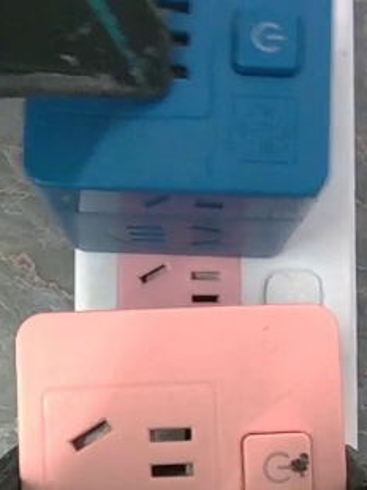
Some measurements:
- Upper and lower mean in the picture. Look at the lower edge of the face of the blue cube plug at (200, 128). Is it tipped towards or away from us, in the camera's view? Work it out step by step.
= Normal (right, down, forward): [0.05, -0.20, -0.98]
Result: Towards us
